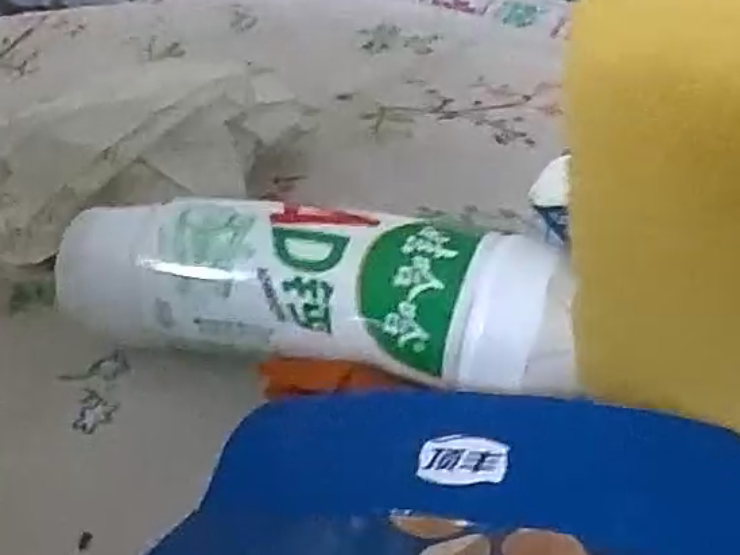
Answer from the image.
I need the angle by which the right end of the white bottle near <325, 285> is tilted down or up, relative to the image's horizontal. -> 7 degrees down
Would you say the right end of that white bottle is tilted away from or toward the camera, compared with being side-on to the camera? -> toward the camera
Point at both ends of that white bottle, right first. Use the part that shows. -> <592, 338> and <54, 274>
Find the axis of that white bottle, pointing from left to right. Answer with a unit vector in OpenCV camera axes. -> [0.95, 0.14, -0.26]
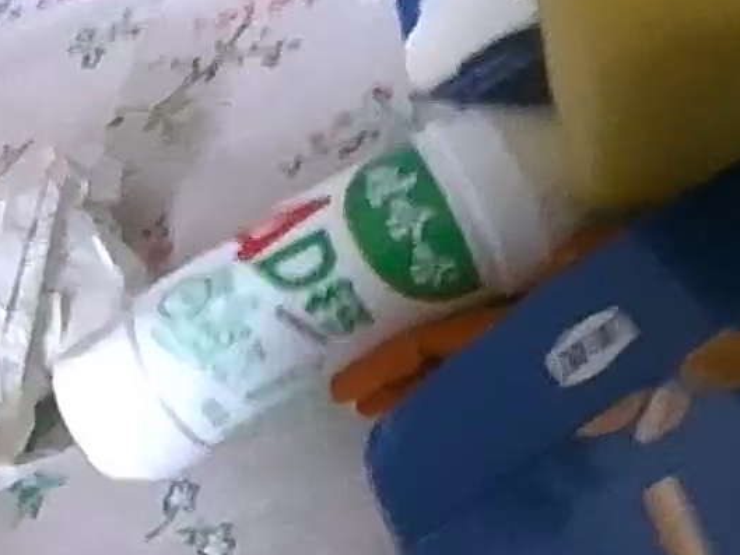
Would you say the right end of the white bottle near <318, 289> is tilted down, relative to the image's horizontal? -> no
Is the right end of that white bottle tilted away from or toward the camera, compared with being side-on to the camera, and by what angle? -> 6 degrees toward the camera
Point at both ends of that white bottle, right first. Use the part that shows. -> <573, 155> and <74, 439>
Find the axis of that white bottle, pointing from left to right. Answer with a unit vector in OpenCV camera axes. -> [0.88, -0.48, -0.03]
